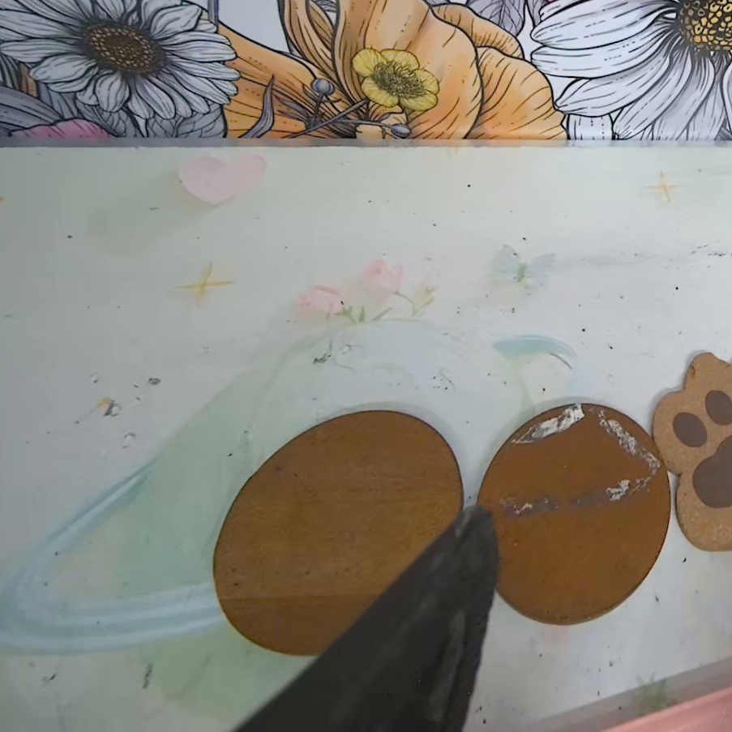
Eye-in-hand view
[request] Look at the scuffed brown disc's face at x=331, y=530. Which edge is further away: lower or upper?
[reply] the upper edge
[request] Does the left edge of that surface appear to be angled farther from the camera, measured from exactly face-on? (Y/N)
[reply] Y
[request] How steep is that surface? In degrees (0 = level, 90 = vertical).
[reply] 4 degrees
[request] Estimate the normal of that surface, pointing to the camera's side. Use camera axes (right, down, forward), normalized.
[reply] x=-0.30, y=-0.46, z=-0.83
